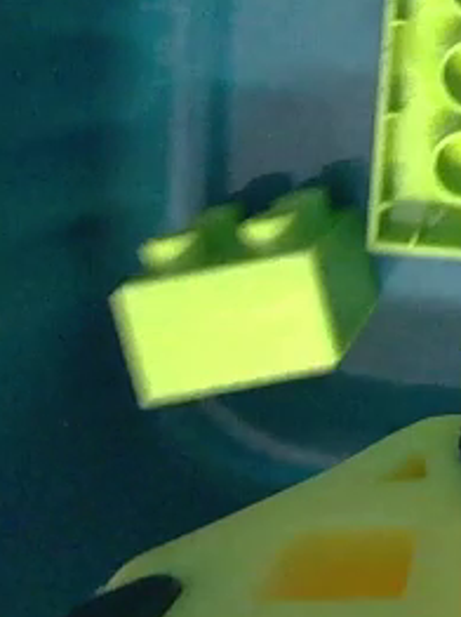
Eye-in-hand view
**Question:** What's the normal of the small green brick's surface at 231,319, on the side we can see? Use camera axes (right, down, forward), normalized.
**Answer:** [-0.32, 0.30, -0.90]

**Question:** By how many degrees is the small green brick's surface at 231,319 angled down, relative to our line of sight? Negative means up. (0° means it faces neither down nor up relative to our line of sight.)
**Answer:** 19

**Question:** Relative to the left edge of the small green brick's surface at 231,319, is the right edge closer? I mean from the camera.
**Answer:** Yes

